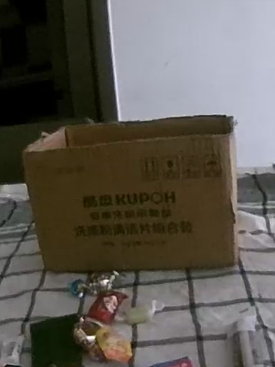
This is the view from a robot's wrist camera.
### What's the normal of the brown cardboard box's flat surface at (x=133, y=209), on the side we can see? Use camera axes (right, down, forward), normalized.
x=-0.19, y=0.33, z=-0.92

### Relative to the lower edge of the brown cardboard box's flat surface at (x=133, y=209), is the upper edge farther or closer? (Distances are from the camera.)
closer

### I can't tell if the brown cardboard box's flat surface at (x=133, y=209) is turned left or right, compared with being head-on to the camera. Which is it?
left

